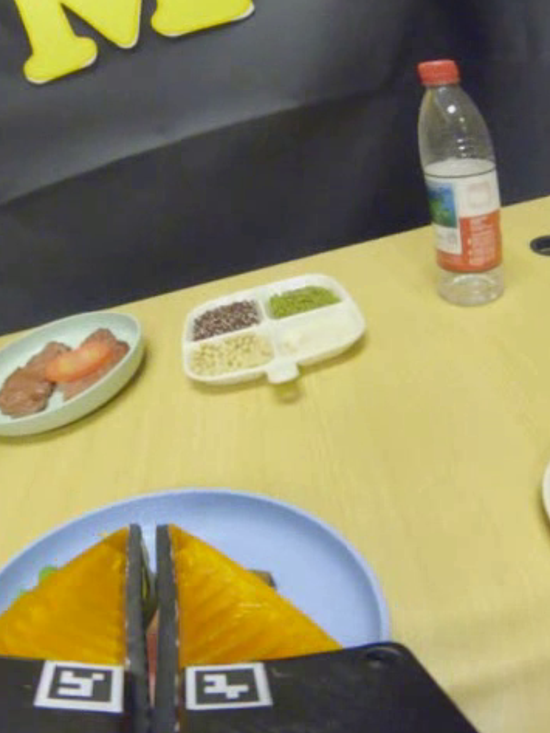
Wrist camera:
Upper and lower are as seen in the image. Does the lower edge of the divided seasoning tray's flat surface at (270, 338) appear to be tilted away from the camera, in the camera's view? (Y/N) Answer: N
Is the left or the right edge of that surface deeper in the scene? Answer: The left edge.
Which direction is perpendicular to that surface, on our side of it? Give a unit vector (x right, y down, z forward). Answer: x=-0.22, y=-0.80, z=-0.56
